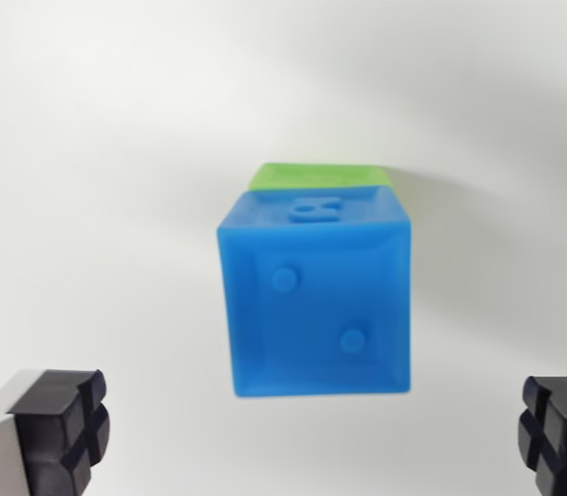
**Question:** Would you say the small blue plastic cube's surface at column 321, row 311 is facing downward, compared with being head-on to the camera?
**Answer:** yes

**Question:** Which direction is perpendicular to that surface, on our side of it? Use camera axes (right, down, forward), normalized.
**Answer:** x=-0.07, y=0.27, z=-0.96

